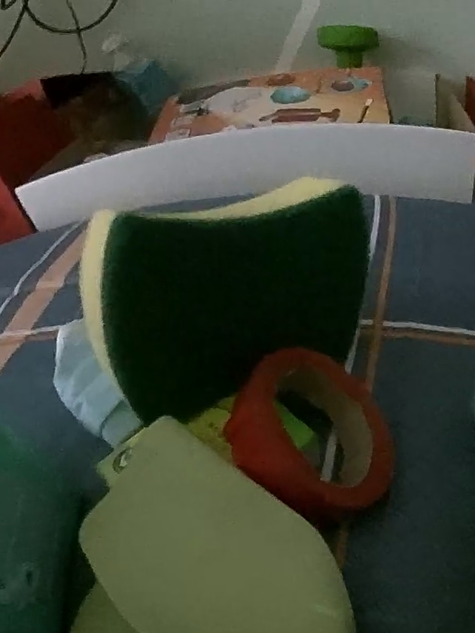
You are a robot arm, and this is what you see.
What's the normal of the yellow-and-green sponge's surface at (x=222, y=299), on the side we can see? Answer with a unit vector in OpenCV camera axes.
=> (0.49, 0.32, -0.81)
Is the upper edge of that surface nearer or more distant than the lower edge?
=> nearer
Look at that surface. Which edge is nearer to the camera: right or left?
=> the left edge
